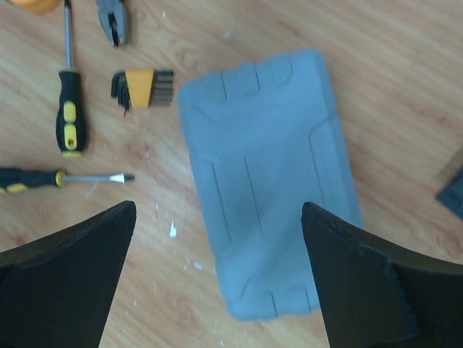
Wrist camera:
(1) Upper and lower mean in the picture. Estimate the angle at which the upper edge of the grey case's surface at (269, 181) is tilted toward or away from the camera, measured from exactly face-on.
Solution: 5° toward the camera.
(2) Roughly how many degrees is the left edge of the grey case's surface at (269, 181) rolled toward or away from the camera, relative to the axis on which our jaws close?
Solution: 9° away from the camera.
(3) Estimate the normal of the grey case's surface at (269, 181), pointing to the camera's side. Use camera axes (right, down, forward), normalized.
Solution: (-0.16, 0.06, -0.99)
